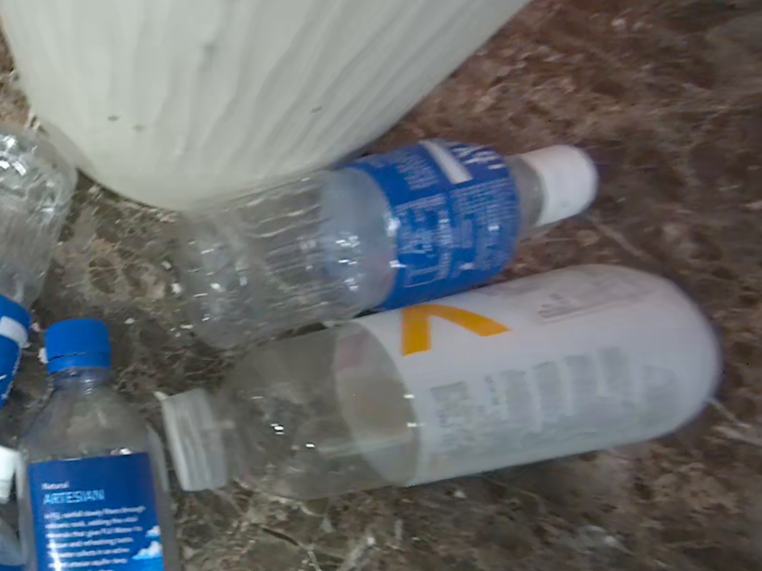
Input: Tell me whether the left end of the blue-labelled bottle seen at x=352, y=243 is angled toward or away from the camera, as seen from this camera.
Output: toward
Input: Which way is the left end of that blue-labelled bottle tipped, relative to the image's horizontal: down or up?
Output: down
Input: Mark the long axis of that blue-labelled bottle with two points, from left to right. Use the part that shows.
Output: x=179, y=287 and x=597, y=179
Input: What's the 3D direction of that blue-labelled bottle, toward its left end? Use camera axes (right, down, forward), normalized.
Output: [-0.88, 0.22, -0.42]
